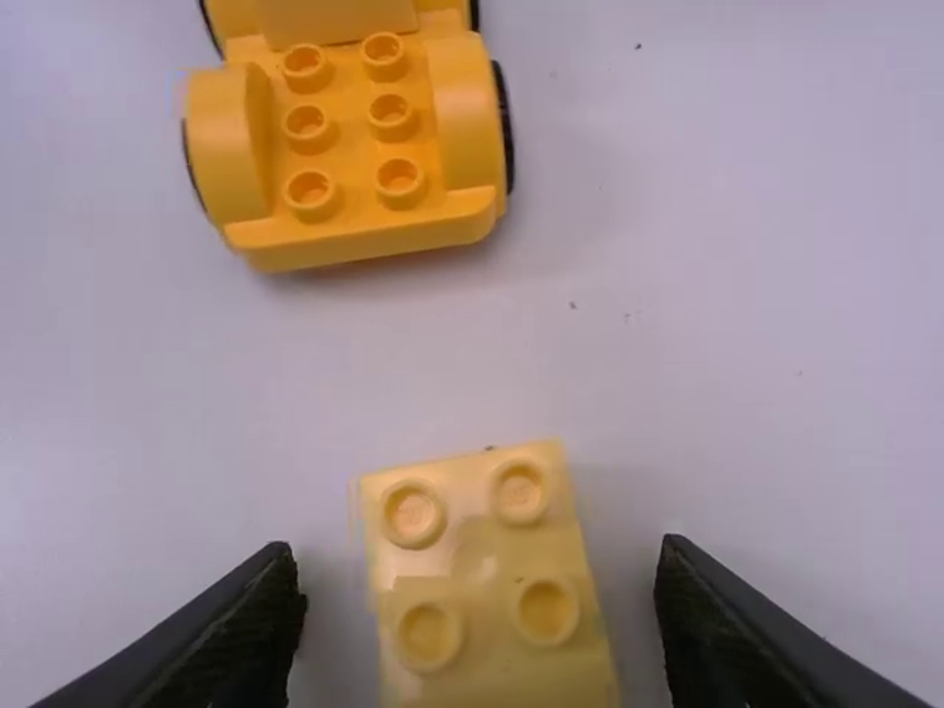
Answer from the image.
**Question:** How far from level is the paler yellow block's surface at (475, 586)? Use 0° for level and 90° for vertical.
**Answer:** 3 deg

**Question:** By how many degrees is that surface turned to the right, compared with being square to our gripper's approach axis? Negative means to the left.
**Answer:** 2

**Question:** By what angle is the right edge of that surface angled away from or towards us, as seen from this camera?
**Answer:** 1 deg away from us

